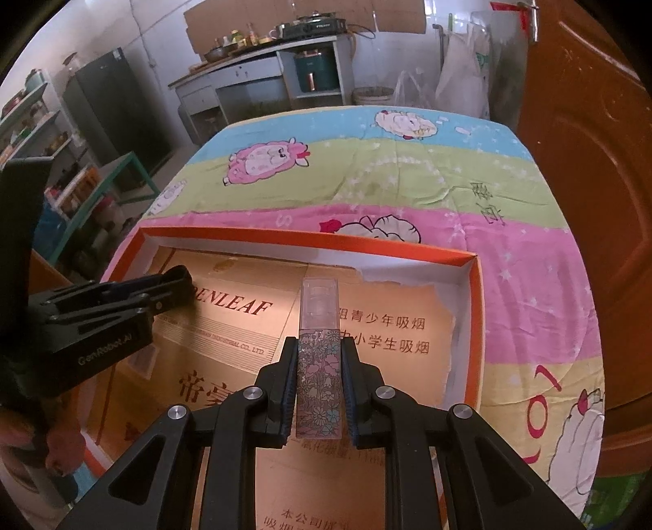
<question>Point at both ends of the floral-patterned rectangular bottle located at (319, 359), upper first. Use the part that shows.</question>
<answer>(318, 277) and (319, 440)</answer>
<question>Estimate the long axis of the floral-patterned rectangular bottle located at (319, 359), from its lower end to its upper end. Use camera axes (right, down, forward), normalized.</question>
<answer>(-0.02, -0.81, 0.58)</answer>
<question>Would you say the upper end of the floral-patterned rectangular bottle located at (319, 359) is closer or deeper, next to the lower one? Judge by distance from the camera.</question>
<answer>deeper</answer>
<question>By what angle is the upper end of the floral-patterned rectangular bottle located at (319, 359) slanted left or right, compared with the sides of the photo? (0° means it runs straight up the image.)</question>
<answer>0 degrees</answer>
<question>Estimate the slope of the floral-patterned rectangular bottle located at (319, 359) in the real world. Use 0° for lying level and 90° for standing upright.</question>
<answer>0 degrees</answer>
